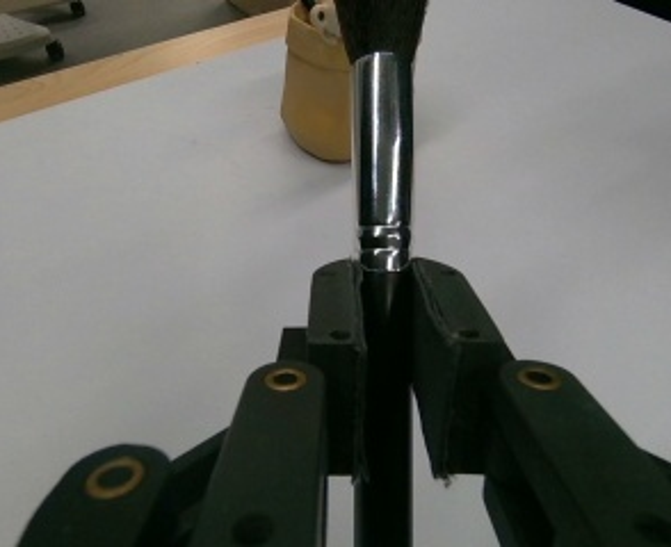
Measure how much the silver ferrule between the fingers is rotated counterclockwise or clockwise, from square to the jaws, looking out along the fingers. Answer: 0°
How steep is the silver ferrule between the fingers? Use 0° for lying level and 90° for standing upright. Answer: 40°
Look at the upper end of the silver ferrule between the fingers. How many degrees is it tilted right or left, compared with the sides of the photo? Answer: 0°
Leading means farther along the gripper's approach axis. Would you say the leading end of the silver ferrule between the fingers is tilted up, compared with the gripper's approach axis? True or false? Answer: true
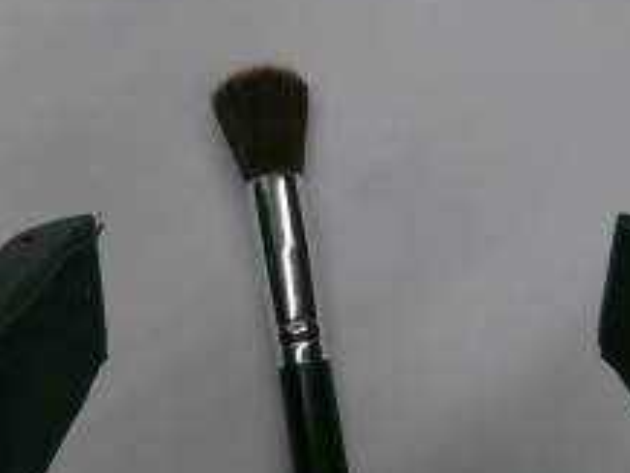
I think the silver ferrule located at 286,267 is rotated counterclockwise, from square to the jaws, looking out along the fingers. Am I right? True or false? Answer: true
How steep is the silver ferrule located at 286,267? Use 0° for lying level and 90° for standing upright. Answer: 2°
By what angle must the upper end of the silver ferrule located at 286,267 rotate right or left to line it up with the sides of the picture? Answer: turn it right by 10°
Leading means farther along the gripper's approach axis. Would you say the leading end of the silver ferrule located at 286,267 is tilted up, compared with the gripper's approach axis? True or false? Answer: true
